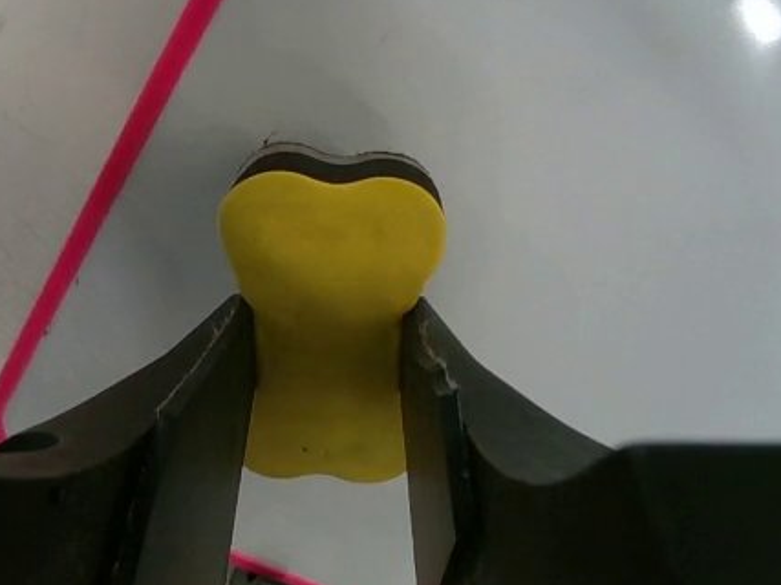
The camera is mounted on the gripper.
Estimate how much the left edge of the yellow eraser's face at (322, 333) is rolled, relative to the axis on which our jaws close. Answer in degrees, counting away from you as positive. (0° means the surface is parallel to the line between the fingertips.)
-1

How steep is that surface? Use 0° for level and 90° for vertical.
30 degrees

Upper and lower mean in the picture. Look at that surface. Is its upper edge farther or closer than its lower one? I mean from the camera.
closer

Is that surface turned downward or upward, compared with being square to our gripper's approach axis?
up

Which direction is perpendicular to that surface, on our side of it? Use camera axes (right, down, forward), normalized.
x=0.05, y=0.51, z=-0.86

